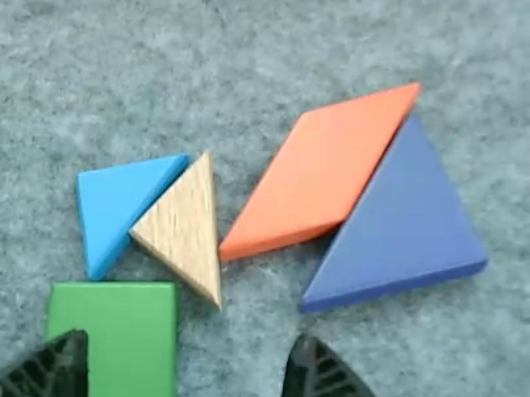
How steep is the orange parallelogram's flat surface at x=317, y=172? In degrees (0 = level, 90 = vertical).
0 deg

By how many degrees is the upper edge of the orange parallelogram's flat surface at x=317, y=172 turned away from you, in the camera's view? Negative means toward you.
29

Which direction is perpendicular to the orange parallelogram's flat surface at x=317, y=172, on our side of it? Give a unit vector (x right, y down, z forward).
[0.01, -0.45, -0.89]

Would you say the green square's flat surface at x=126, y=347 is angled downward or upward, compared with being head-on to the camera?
Upward

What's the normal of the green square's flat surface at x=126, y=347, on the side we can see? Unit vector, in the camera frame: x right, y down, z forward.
[0.04, -0.46, -0.88]

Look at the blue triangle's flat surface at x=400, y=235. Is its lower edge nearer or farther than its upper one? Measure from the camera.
Nearer

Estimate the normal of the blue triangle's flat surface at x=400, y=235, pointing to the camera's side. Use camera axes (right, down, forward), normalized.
[-0.01, -0.46, -0.89]

